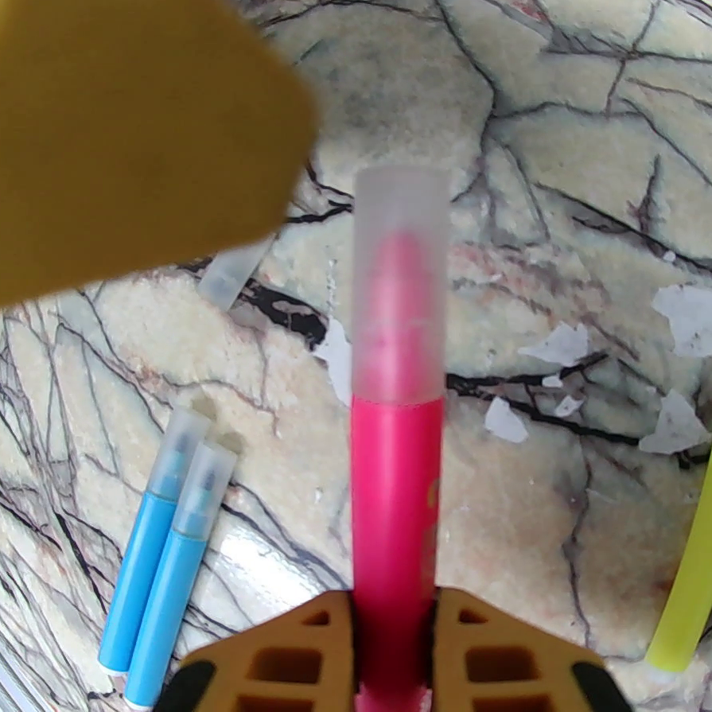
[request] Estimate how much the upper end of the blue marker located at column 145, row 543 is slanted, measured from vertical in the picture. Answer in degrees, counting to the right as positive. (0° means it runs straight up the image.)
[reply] 16
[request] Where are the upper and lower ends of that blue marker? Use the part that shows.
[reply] column 189, row 409 and column 112, row 674
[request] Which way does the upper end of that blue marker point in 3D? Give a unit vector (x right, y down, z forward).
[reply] [0.37, -0.93, 0.04]
